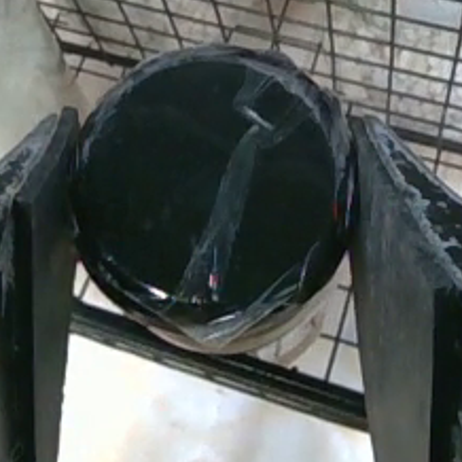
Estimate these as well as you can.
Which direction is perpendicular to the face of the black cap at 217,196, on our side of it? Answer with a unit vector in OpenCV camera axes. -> [-0.07, -0.11, -0.99]
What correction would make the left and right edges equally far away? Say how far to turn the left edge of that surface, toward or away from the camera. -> Turn it 5° toward the camera.
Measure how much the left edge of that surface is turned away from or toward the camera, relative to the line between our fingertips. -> 4° away.
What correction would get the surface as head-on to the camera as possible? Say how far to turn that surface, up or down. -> Turn it 8° down.
